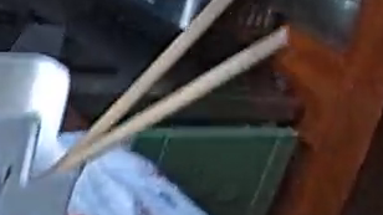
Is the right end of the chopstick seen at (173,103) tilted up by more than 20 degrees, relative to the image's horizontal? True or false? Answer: True.
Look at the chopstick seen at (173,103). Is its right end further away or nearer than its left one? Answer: Nearer.
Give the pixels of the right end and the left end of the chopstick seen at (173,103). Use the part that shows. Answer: (289,33) and (52,172)
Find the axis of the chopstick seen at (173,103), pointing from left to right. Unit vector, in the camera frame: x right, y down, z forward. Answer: [0.87, -0.48, -0.13]
